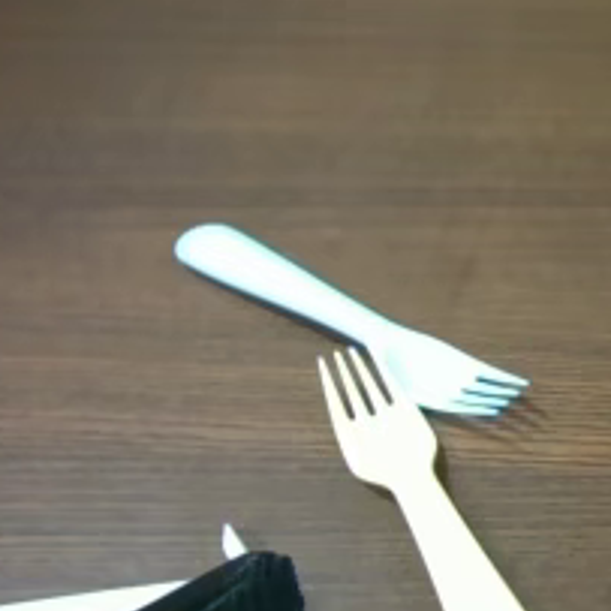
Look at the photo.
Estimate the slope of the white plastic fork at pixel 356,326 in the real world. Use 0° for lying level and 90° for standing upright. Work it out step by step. Ends: right 509,413; left 186,230
Axis, left to right (right, down, forward): (0.63, 0.40, -0.67)
Up: (-0.20, -0.75, -0.64)
Result: 0 deg
